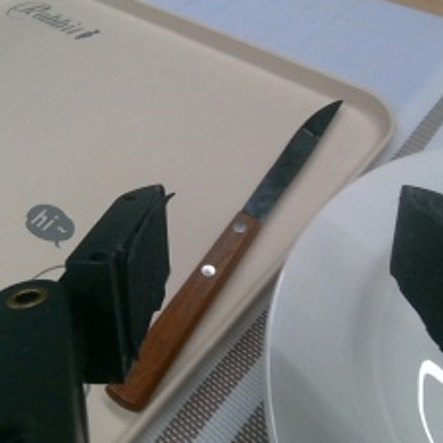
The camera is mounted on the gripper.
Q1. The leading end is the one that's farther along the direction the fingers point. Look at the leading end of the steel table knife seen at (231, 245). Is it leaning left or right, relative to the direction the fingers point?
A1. Right.

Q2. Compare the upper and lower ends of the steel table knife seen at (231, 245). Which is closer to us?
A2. The lower end.

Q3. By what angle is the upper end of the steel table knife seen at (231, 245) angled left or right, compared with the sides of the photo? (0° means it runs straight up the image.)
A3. 35° right.

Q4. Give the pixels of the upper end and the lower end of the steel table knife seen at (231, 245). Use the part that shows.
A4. (333, 97) and (121, 405)

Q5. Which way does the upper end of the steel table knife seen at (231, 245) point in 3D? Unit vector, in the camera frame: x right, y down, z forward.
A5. x=0.51, y=-0.69, z=0.51

